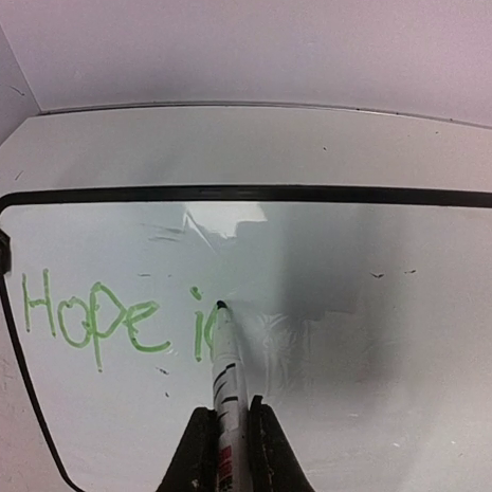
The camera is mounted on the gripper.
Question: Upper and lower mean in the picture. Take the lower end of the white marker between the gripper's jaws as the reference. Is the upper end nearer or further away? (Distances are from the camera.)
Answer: further away

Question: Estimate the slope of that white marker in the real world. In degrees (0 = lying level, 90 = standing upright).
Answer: 36 degrees

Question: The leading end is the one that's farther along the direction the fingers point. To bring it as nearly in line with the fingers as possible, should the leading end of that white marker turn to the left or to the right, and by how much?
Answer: turn it right by 2 degrees

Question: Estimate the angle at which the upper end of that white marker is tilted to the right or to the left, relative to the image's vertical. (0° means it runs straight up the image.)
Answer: left by 3 degrees

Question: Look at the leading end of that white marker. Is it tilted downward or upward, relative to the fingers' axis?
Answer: down

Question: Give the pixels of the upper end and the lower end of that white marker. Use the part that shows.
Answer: (225,300) and (236,491)

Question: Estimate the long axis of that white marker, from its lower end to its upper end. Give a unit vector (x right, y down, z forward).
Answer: (-0.07, -0.24, 0.97)

